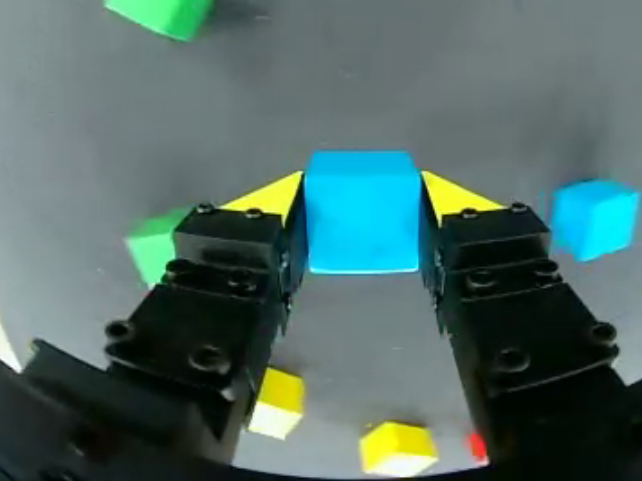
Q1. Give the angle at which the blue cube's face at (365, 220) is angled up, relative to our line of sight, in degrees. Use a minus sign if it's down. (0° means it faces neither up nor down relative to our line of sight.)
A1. -21

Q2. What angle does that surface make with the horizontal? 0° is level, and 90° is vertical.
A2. 4 deg.

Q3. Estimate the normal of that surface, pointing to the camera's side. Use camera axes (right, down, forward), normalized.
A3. [-0.08, 0.41, -0.91]

